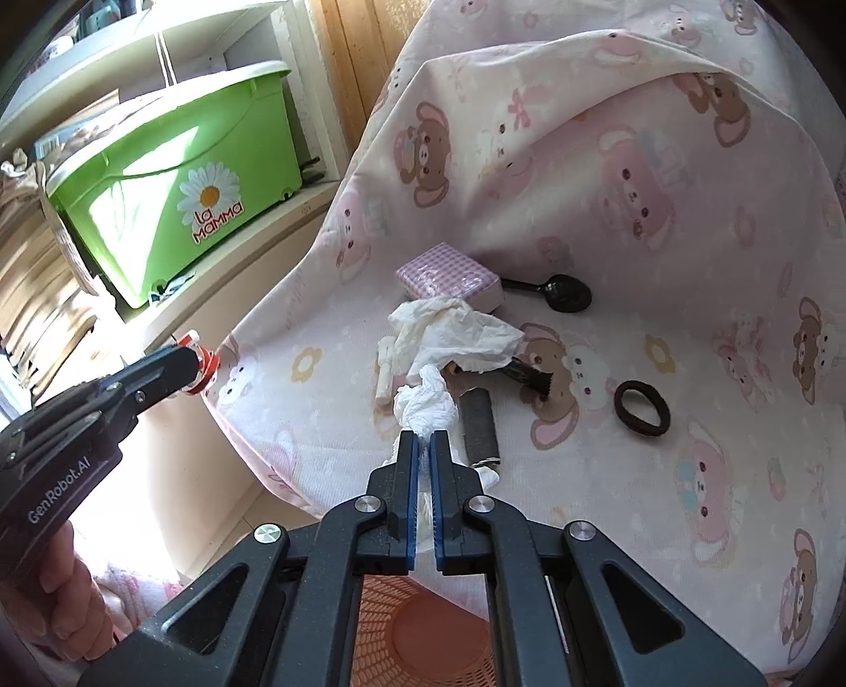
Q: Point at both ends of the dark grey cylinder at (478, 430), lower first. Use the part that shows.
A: (485, 472) and (471, 388)
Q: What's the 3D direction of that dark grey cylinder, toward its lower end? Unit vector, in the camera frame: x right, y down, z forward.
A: [0.03, 0.65, -0.76]
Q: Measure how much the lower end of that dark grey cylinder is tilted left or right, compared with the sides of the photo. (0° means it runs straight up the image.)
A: 9 degrees right
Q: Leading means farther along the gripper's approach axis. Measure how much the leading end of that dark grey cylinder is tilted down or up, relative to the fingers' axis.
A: 28 degrees up
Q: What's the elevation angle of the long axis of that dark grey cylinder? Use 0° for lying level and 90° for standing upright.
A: 4 degrees
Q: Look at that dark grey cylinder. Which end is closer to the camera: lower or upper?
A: the lower end
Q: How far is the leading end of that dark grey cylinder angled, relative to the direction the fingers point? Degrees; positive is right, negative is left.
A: -2
